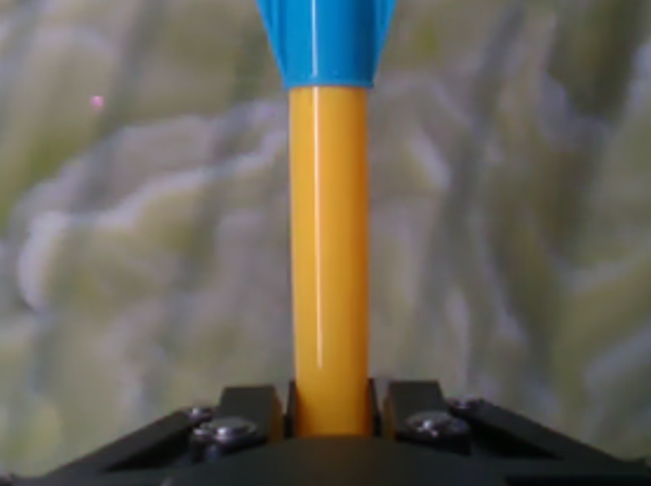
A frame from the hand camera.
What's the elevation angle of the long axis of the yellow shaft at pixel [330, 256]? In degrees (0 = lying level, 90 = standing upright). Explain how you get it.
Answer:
Ends: upper [328, 87]; lower [333, 434]
Axis, lower to upper (right, down, forward): [-0.02, -1.00, -0.03]
Up: [-0.03, 0.00, -1.00]
Result: 2 degrees.
